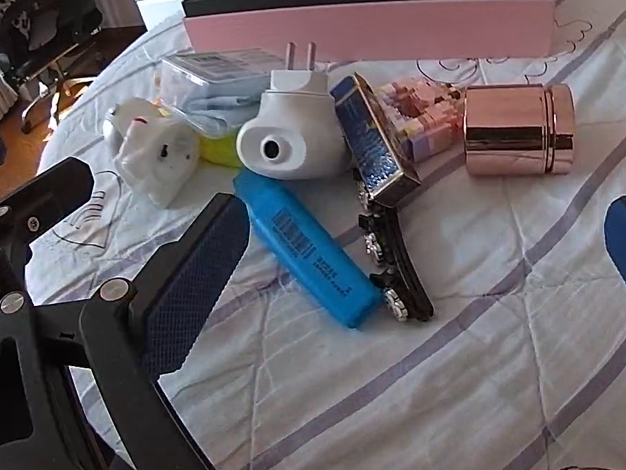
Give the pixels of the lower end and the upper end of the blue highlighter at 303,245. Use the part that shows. 368,316 and 244,169
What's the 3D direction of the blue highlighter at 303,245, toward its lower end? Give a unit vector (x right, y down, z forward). (0.55, 0.64, -0.54)
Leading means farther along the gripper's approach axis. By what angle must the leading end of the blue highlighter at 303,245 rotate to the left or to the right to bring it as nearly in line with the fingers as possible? Turn it 46 deg right.
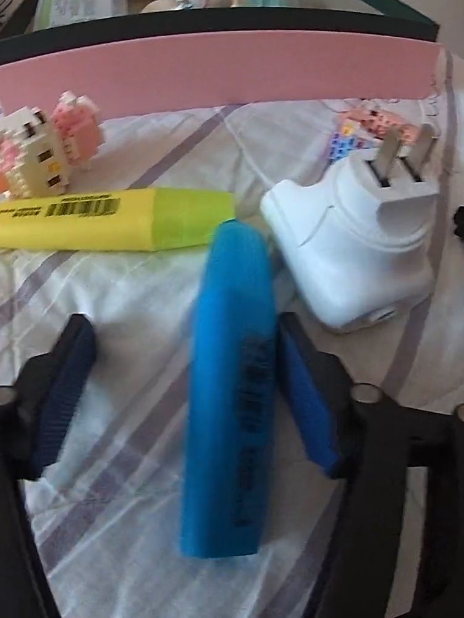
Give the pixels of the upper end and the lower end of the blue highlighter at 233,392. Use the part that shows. 237,220 and 219,559
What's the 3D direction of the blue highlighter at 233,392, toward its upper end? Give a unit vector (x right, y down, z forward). (0.02, -0.92, 0.39)
